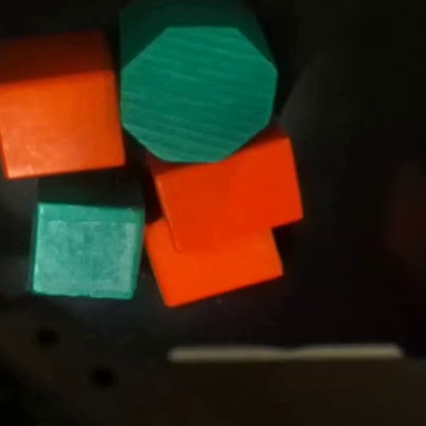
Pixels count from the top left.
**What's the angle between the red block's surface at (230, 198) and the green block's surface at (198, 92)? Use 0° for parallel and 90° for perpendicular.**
7°

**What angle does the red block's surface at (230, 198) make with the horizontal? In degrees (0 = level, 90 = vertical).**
5°

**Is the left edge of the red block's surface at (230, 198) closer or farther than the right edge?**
Closer

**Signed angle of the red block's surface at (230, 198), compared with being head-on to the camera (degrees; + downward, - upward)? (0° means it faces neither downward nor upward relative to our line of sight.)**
29

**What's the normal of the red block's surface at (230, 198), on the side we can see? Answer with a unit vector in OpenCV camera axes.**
x=0.17, y=0.49, z=-0.85

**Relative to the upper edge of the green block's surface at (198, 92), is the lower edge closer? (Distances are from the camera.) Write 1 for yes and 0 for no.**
0

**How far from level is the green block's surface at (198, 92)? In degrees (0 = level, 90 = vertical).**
7°

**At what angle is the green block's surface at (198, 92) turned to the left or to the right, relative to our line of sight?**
5° right

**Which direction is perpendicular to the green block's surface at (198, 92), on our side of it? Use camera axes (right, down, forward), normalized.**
x=0.09, y=0.57, z=-0.82

